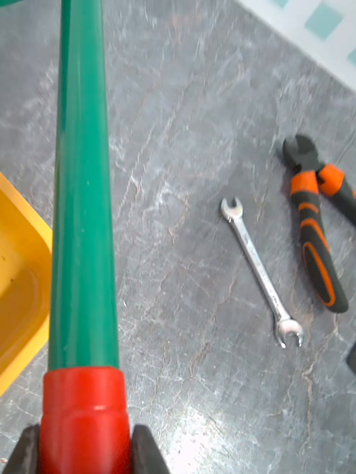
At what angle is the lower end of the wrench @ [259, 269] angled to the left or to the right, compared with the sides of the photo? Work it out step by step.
Ends: lower [296, 347]; upper [225, 197]
Result: 26° right
